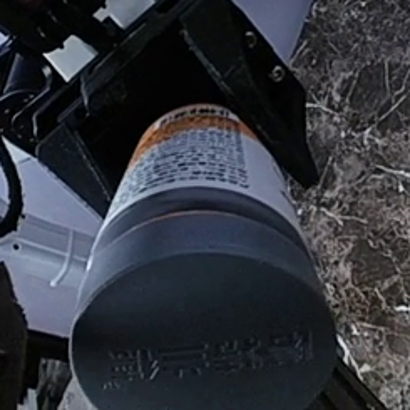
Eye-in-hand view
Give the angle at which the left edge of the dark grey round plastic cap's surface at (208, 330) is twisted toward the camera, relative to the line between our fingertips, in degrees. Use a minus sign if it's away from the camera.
3

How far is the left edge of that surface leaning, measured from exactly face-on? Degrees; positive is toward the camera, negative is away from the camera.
2

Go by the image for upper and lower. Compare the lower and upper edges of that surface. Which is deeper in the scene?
Lower

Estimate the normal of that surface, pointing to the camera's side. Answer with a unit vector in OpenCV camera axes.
(0.02, 0.39, -0.92)

